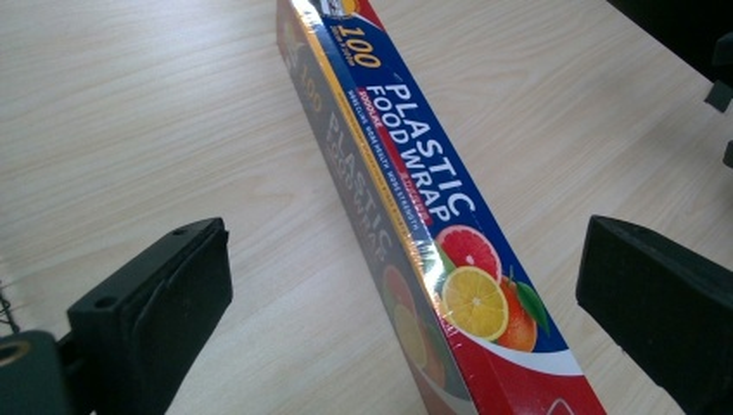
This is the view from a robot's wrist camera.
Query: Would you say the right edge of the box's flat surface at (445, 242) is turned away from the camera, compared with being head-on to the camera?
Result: yes
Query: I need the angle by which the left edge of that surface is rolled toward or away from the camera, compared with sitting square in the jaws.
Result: toward by 11°
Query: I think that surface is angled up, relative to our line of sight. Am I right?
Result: yes
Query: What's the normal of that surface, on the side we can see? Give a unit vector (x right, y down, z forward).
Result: x=0.19, y=-0.48, z=-0.86
